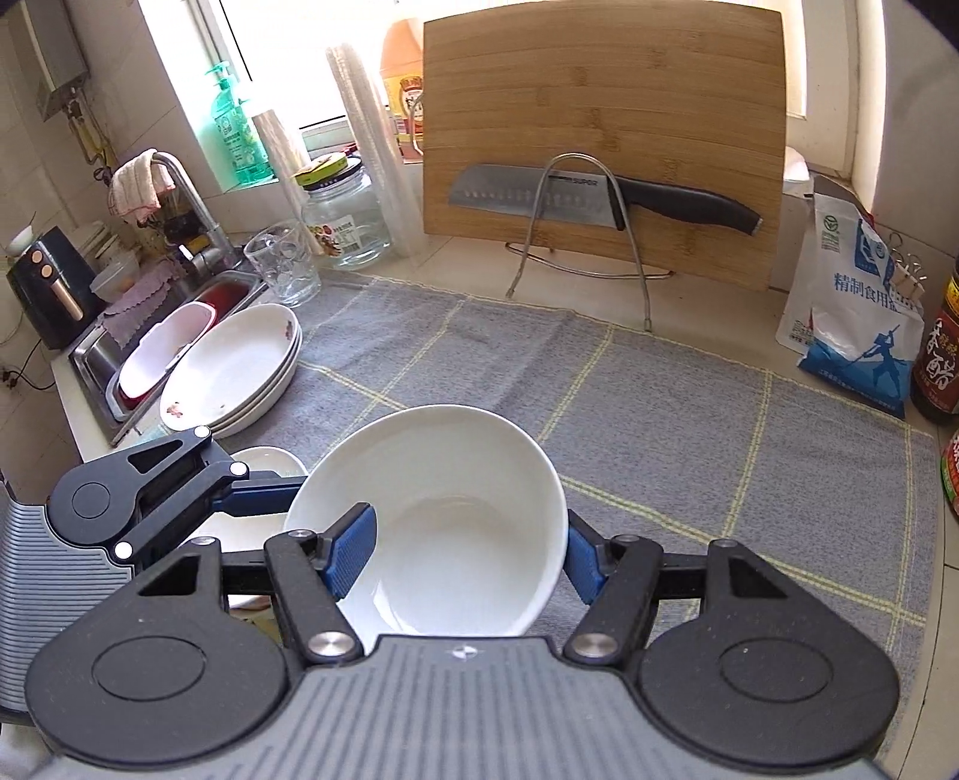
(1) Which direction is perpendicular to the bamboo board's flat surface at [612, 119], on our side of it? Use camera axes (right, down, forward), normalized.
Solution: [-0.55, 0.37, -0.75]
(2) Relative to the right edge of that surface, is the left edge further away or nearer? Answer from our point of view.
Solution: Further away.
